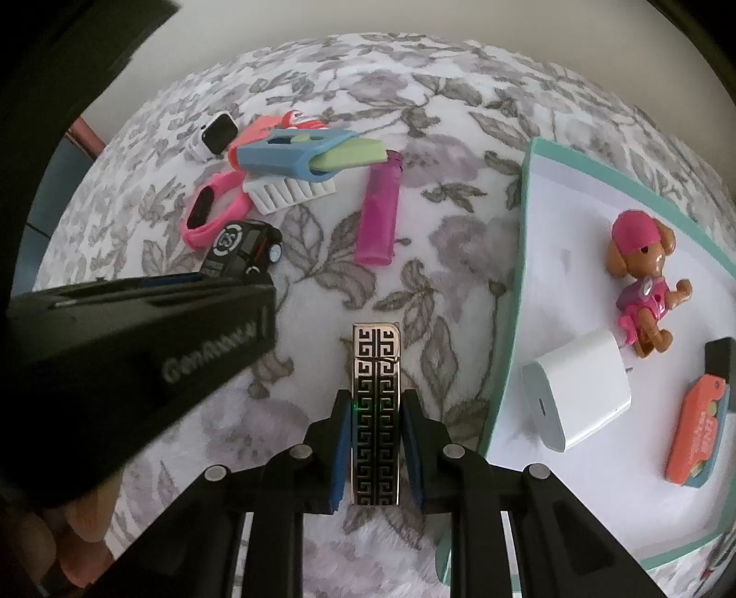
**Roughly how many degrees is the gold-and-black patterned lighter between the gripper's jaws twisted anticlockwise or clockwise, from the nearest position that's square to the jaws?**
clockwise by 1°

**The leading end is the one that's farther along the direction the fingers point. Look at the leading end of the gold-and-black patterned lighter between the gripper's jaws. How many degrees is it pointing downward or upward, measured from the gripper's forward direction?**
up by 63°

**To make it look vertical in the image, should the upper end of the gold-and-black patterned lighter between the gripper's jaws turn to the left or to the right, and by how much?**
turn it left by 1°

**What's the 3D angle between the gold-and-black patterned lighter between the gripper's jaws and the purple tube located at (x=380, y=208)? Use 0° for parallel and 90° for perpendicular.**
7°

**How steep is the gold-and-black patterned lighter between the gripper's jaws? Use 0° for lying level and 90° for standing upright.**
2°

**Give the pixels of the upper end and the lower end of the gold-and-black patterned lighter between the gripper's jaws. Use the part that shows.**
(x=377, y=323) and (x=374, y=505)

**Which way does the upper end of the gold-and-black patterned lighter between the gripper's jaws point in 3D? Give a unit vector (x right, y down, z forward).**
[0.02, -0.95, 0.30]

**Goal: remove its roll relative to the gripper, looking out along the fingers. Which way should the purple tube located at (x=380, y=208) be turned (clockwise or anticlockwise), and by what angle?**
turn it anticlockwise by 9°

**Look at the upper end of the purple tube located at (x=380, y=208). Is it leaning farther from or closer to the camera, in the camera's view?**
farther

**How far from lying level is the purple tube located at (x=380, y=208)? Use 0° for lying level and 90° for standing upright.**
1°

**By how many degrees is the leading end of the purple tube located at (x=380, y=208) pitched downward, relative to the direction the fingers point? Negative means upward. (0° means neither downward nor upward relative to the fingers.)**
-64

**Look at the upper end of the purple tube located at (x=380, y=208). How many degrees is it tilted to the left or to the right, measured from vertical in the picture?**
right by 9°

